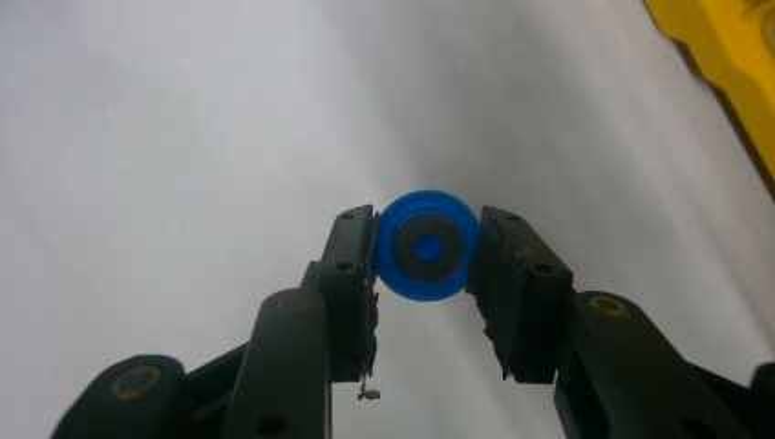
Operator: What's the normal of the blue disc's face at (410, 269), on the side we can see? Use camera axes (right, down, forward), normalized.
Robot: x=0.08, y=0.33, z=-0.94
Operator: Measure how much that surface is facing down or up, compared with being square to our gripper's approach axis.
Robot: 1 degree down
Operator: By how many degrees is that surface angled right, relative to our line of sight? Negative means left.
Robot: 8
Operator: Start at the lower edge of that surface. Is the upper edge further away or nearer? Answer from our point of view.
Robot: Nearer
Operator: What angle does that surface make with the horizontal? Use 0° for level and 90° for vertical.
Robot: 17 degrees
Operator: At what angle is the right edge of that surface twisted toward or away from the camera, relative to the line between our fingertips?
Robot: 4 degrees away
